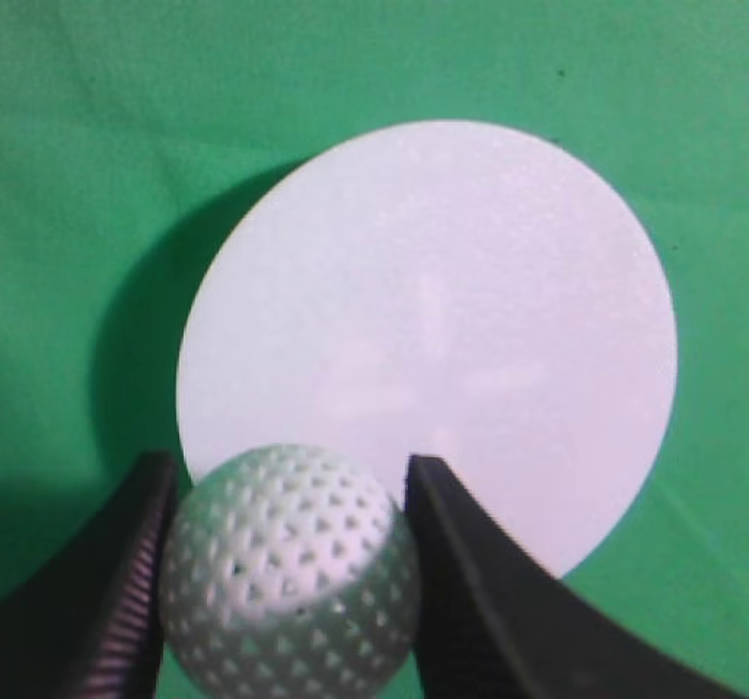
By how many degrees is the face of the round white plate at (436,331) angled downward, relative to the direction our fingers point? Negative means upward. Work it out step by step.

Normal (right, down, forward): (0.23, 0.21, -0.95)
Fingers: (-0.11, -0.39, 0.91)
Result: -11

